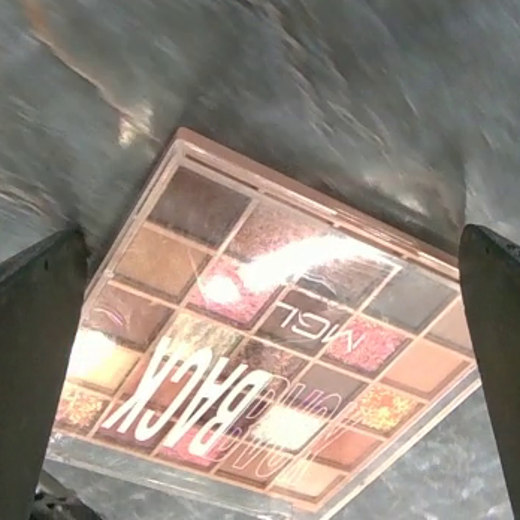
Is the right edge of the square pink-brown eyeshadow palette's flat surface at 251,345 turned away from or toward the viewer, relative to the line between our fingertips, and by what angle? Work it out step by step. Normal (right, down, forward): [0.03, 0.65, -0.76]
Line between the fingertips: [1.00, -0.01, -0.03]
Result: Away by 3°.
